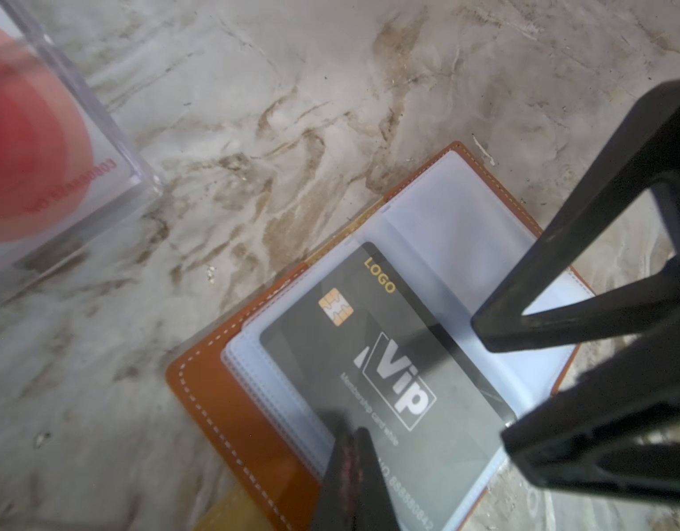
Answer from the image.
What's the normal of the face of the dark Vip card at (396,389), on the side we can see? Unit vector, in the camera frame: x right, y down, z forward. (0.16, -0.30, -0.94)
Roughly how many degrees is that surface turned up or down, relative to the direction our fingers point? 42° up.
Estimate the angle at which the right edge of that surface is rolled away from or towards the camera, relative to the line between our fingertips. 11° away.
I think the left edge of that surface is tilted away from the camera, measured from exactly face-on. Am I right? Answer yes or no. No.
